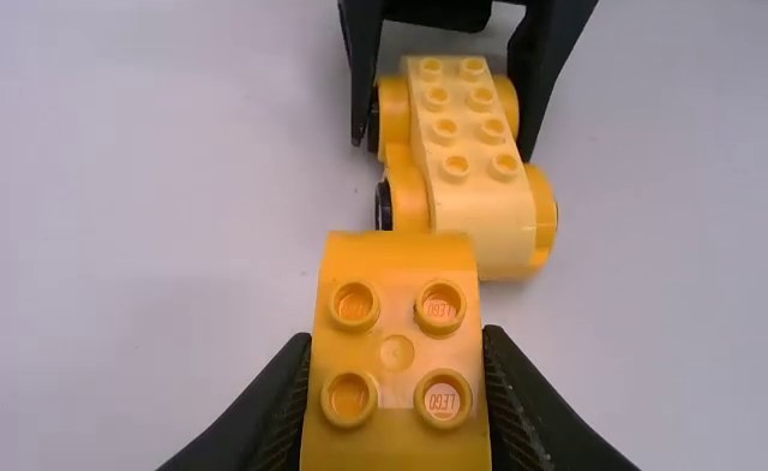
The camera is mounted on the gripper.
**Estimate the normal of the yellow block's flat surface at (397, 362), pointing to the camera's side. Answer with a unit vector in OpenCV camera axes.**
(0.00, -0.42, -0.91)

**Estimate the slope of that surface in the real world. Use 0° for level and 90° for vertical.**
6°

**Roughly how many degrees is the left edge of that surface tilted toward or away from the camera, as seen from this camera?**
Toward by 1°

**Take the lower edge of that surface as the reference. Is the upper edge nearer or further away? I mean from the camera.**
Further away

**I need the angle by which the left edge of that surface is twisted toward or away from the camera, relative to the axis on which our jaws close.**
Toward by 1°

